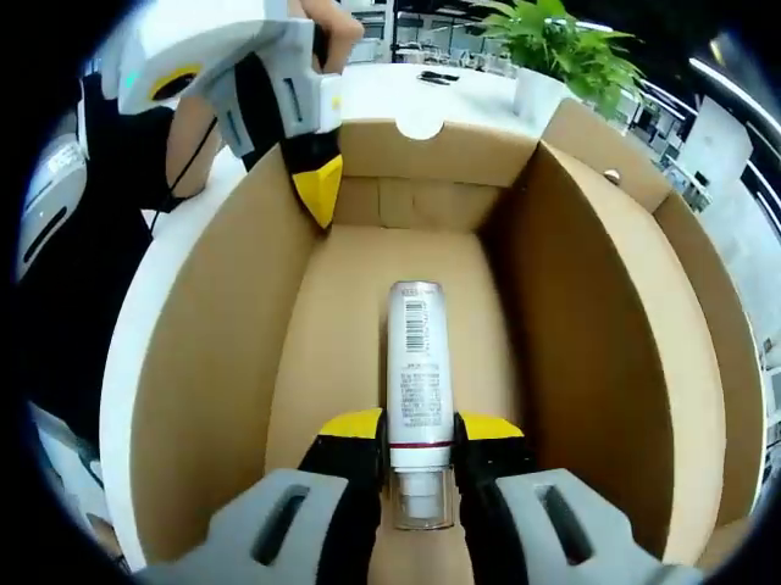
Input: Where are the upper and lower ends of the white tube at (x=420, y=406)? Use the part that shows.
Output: (x=413, y=281) and (x=425, y=529)
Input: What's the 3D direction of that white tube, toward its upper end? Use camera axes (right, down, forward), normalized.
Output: [0.01, -0.81, 0.58]
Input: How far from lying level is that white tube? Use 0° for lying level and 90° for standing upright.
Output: 2°
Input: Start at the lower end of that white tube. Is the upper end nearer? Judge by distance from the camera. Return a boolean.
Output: false
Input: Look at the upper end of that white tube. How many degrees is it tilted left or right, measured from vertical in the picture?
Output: 3° left
